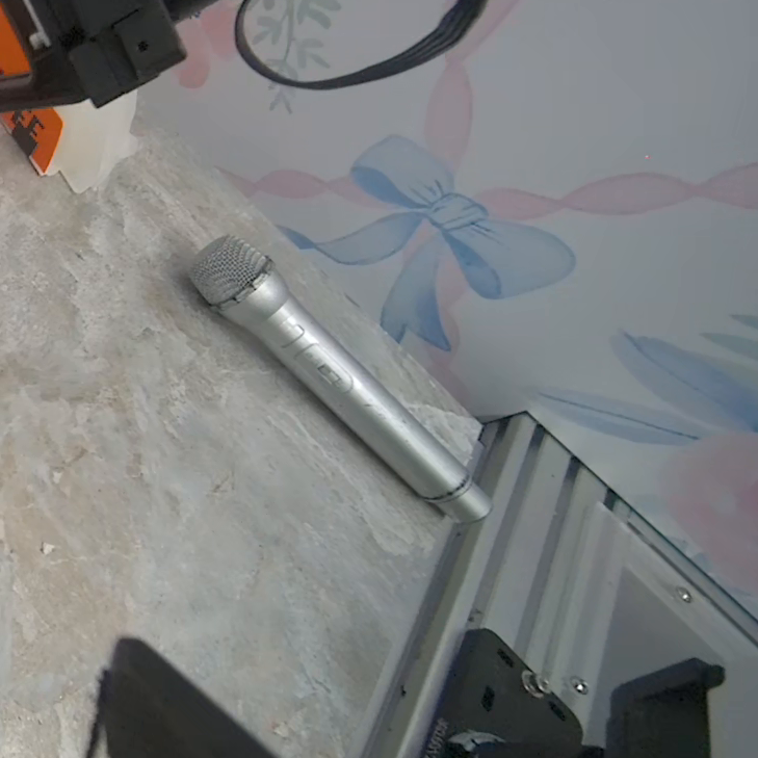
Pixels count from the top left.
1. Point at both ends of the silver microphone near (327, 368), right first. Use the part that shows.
(479, 518) and (205, 248)
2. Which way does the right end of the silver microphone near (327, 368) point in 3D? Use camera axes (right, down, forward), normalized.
x=0.58, y=0.69, z=0.44
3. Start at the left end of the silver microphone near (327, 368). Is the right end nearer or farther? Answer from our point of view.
farther
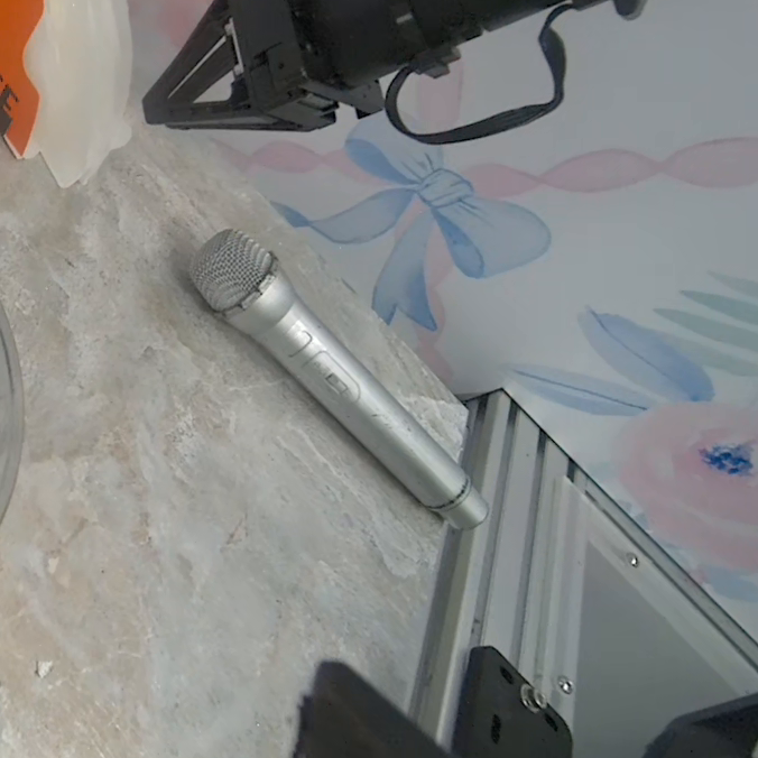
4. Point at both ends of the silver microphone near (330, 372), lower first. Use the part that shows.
(481, 523) and (204, 246)
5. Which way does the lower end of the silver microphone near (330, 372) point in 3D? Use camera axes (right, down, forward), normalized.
x=0.58, y=0.63, z=0.52
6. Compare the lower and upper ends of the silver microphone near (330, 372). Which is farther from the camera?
lower
